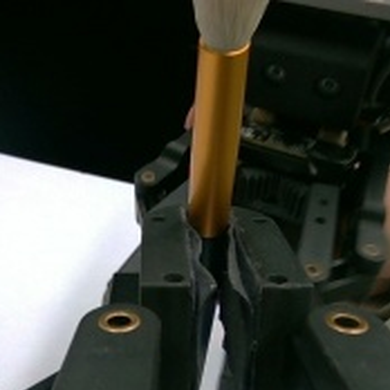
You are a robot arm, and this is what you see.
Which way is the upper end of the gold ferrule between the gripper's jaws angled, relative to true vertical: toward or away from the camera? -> toward the camera
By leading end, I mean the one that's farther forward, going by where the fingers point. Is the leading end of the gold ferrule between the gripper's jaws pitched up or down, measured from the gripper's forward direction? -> down
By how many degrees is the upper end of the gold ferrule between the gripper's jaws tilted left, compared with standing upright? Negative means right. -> 7
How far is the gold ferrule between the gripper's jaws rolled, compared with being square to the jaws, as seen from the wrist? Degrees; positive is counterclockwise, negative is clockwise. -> -2
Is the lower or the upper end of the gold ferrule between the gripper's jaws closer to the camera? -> the upper end
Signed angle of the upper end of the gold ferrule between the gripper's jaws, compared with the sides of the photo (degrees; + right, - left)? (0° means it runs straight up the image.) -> 6
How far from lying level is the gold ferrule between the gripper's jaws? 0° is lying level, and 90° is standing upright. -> 79 degrees
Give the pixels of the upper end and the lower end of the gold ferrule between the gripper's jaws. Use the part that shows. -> [226, 44] and [206, 236]
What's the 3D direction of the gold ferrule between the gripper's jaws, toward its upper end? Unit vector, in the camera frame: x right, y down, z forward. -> (0.06, -0.84, -0.53)
